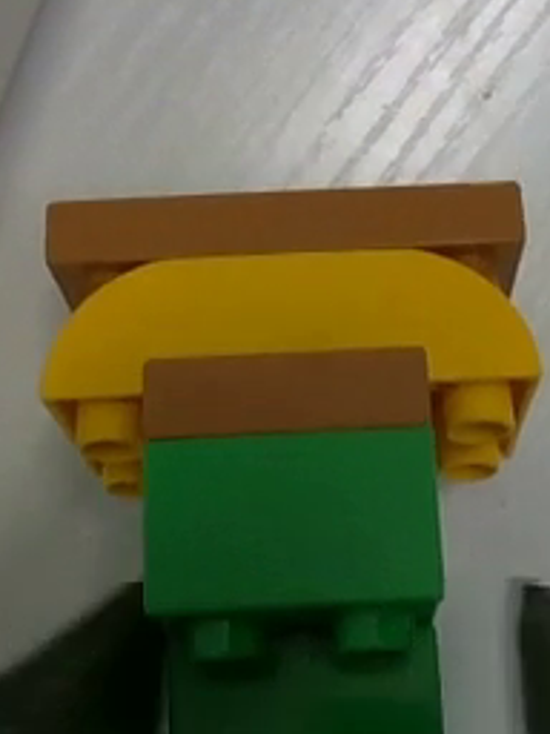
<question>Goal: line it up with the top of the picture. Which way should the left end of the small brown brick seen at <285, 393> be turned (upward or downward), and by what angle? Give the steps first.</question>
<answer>Ends: left <139, 401>; right <429, 384>
Result: turn it 3° up</answer>
